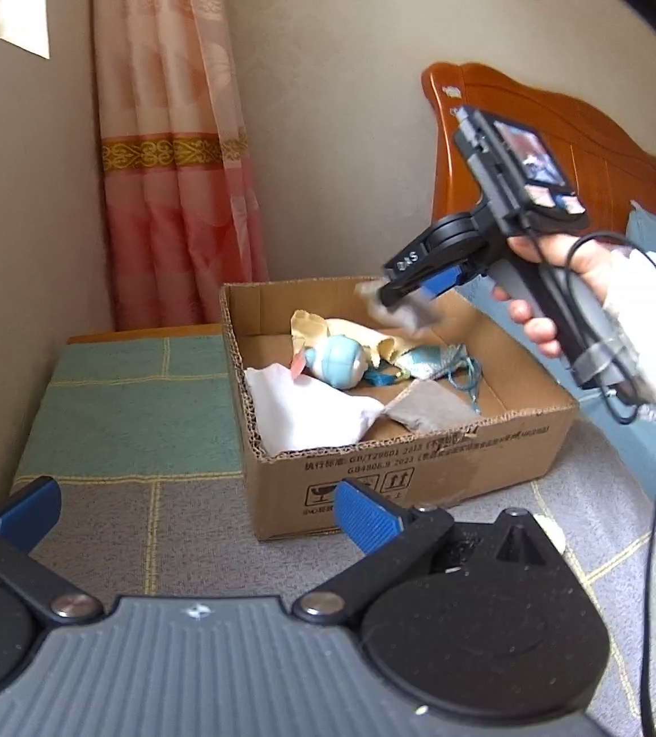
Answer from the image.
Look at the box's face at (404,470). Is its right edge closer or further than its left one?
Further.
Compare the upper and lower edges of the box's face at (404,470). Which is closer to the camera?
Upper.
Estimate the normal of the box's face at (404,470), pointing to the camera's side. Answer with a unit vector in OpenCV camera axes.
(0.31, 0.55, -0.78)
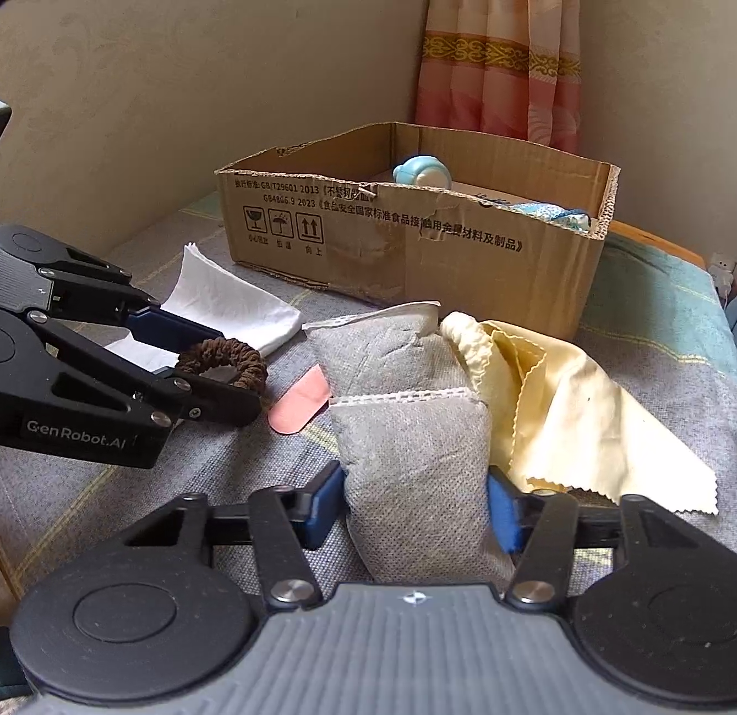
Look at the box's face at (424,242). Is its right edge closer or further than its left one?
Closer.
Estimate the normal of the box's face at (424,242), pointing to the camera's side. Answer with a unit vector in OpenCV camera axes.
(-0.51, 0.59, -0.63)
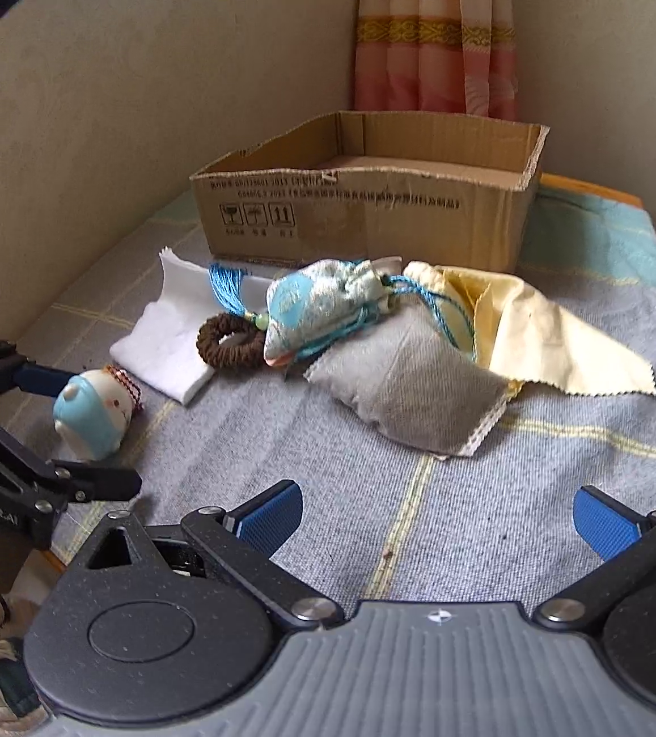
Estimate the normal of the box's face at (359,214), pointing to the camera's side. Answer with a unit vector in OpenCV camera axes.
(-0.42, 0.69, -0.59)
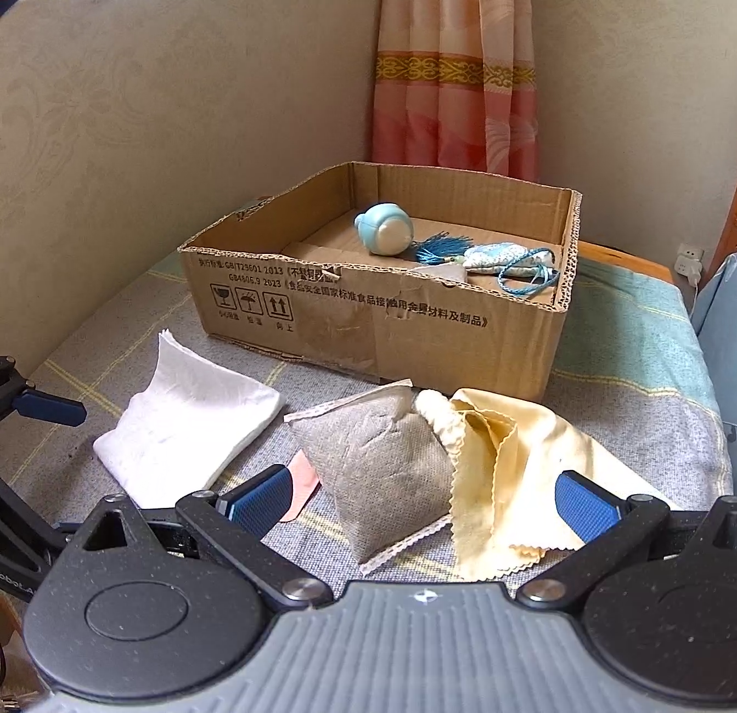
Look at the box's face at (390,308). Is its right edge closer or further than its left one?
Closer.
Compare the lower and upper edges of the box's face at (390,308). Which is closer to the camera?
Upper.
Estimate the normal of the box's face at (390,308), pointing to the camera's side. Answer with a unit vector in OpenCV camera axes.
(-0.42, 0.61, -0.67)
